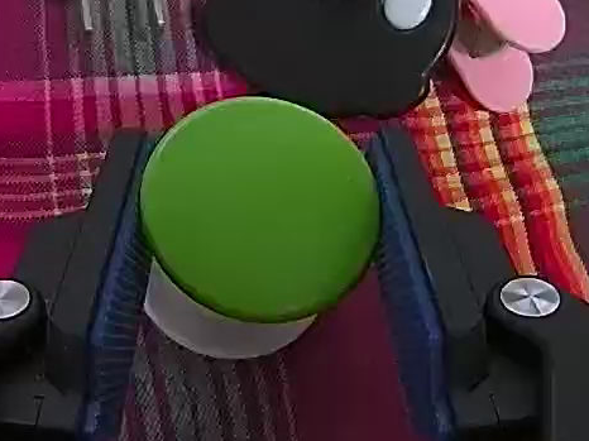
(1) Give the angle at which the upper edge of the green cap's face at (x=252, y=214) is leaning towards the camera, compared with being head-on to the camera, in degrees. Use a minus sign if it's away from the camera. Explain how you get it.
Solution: Normal (right, down, forward): x=0.17, y=-0.23, z=-0.96
Result: -14
